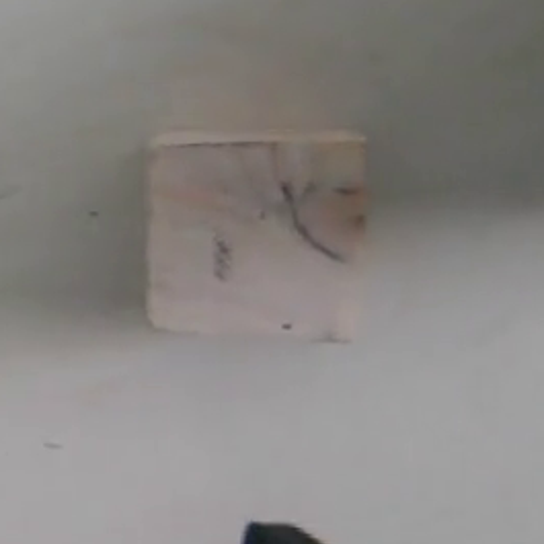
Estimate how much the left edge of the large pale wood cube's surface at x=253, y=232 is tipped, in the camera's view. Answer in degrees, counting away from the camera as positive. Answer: 0
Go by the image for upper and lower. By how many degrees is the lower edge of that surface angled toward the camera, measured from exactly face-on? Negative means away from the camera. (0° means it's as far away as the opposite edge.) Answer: -9
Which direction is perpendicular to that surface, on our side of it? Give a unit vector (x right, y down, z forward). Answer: (0.02, 0.20, -0.98)
